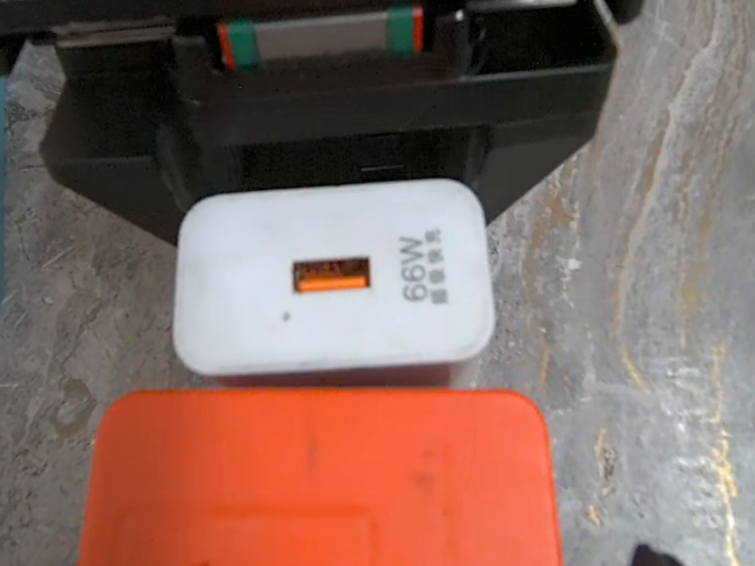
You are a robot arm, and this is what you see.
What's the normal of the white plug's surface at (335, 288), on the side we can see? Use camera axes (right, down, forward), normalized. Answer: (-0.02, -0.32, -0.95)
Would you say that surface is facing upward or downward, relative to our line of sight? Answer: up
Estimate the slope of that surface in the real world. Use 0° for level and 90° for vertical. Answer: 2 degrees
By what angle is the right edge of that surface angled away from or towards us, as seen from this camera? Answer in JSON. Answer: {"direction": "towards", "degrees": 5}
